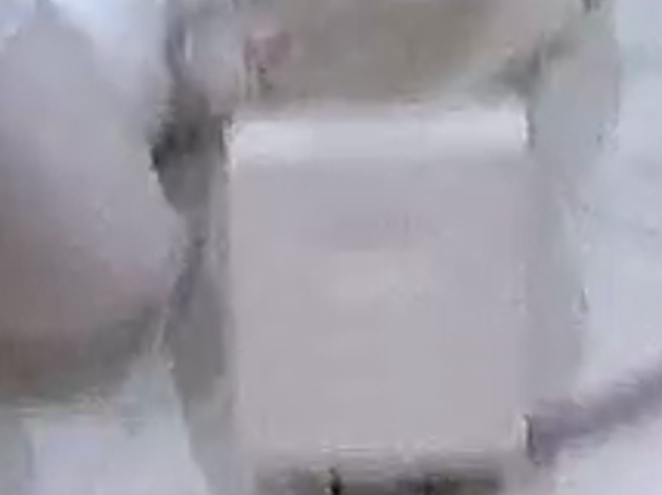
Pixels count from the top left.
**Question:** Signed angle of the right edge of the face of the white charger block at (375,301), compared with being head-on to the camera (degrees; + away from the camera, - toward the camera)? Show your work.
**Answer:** Normal (right, down, forward): [-0.15, 0.30, -0.94]
Result: -7

